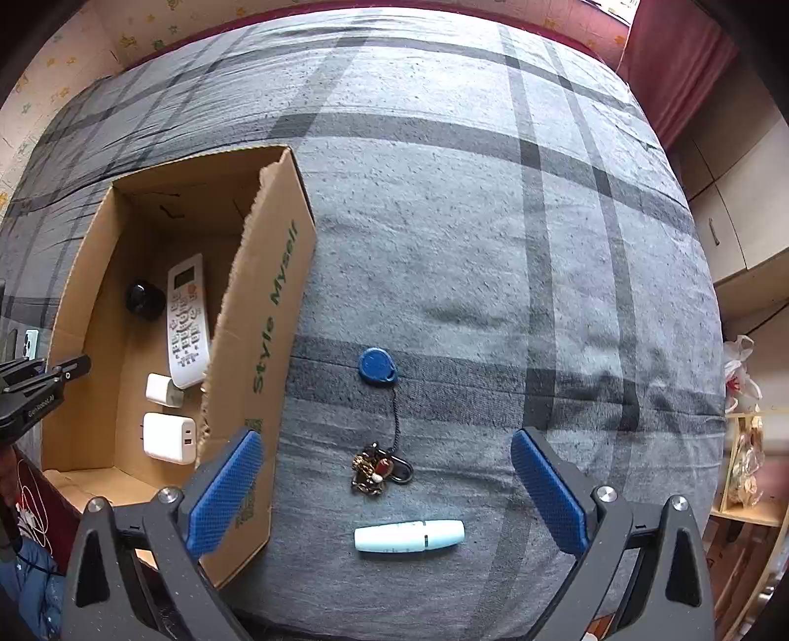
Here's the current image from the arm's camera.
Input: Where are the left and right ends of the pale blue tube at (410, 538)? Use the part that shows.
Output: (354, 540) and (465, 531)
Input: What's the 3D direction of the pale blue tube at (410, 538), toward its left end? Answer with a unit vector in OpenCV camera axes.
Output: [-1.00, 0.06, -0.04]
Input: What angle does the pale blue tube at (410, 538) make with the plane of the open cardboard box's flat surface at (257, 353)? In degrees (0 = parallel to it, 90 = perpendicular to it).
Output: 79°.
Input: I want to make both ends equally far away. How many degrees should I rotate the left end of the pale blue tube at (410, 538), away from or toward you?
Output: Turn it away from me by 3°.
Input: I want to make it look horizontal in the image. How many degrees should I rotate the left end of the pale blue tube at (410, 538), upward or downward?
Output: Turn it upward by 5°.
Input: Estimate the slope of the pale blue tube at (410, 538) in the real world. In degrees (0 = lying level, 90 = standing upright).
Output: 0°.
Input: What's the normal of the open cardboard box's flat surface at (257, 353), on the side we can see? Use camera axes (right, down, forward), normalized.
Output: [0.99, 0.12, -0.04]
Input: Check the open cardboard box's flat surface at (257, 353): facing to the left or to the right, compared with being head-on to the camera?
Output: To the right.
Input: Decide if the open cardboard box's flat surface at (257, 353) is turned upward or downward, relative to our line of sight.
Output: Downward.
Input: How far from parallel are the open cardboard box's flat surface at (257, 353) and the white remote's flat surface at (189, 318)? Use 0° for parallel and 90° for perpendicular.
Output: 88°.
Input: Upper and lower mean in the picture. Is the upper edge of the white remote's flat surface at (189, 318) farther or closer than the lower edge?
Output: Farther.
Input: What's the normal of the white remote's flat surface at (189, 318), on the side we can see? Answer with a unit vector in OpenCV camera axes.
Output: [-0.02, -0.40, -0.92]
